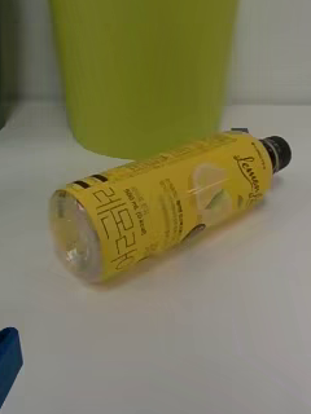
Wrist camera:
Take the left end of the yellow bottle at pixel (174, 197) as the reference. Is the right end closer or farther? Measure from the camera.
farther
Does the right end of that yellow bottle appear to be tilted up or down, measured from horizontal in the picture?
up
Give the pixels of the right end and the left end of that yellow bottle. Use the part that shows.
(289, 148) and (56, 248)
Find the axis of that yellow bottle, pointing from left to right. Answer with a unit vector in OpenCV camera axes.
(0.77, -0.33, 0.55)
